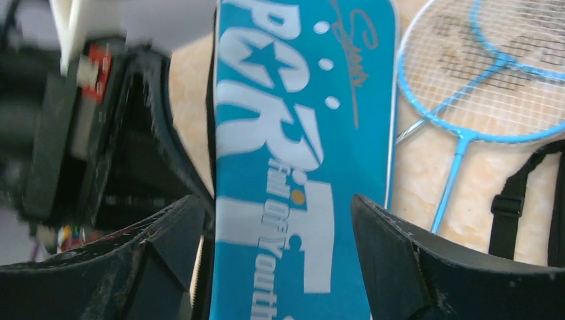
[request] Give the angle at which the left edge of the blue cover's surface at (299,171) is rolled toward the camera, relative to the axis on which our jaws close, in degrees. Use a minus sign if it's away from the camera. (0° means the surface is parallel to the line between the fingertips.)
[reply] 25
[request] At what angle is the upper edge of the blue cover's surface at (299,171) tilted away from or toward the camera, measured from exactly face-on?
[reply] 24° away from the camera
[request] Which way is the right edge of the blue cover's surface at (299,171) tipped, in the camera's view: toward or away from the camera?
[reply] away from the camera
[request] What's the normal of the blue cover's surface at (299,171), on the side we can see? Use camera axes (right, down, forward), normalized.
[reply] (0.43, -0.39, -0.81)
